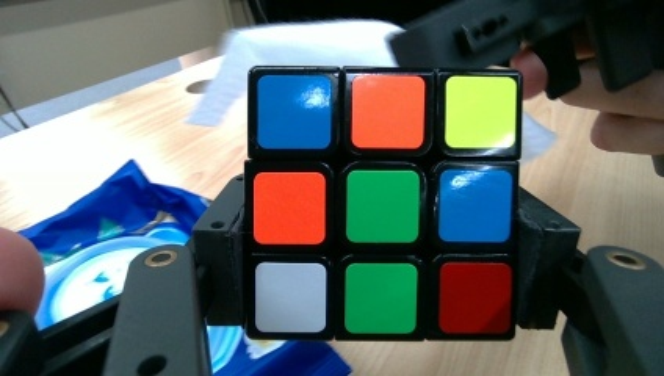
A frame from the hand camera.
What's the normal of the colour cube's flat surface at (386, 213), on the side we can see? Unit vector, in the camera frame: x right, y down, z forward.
x=-0.02, y=0.03, z=-1.00
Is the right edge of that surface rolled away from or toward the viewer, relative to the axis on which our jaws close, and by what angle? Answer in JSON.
{"direction": "toward", "degrees": 1}
